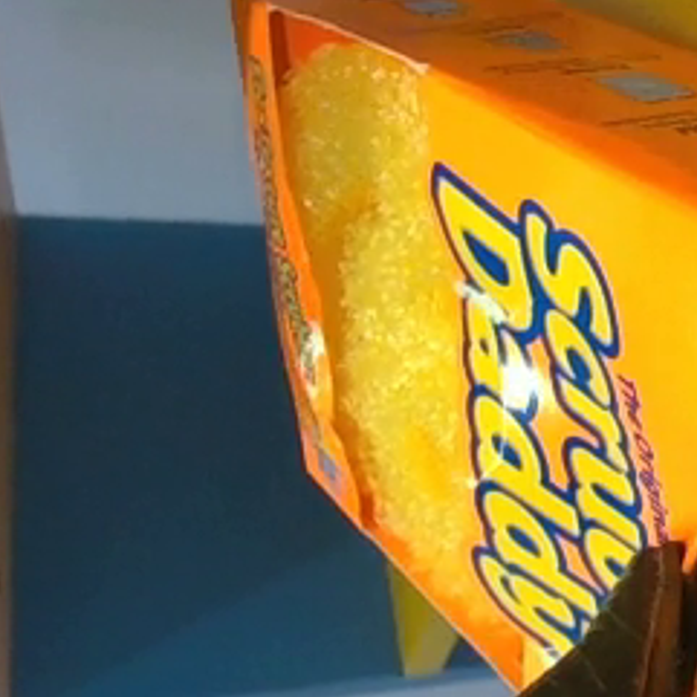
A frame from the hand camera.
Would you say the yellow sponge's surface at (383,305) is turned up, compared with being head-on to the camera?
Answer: No.
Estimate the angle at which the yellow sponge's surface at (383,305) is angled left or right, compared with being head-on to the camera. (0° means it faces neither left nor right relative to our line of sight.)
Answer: 64 degrees left.
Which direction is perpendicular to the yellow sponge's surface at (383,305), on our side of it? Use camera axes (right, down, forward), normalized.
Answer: [-0.87, 0.28, -0.39]
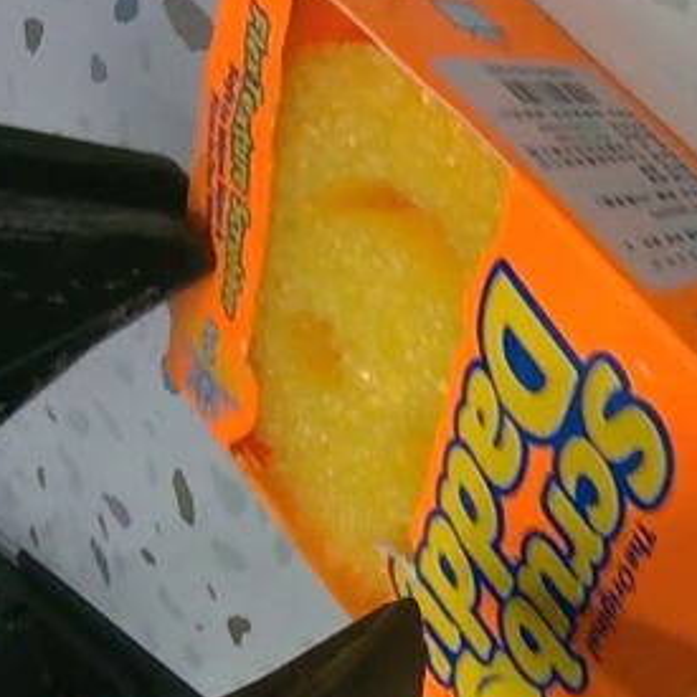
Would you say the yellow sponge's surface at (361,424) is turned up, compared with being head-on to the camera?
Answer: No.
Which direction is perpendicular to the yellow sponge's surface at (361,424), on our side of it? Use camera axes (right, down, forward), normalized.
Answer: [-0.84, 0.19, -0.51]
